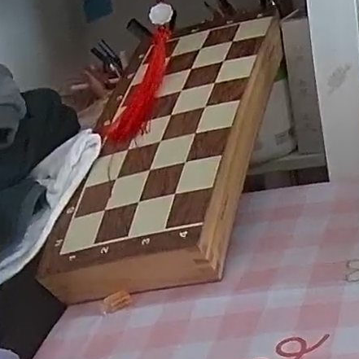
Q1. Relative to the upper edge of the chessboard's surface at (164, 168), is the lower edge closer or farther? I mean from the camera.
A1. closer

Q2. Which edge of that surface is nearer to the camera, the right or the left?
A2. the right edge

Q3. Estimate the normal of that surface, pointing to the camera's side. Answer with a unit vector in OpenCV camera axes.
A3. x=-0.41, y=-0.65, z=-0.65

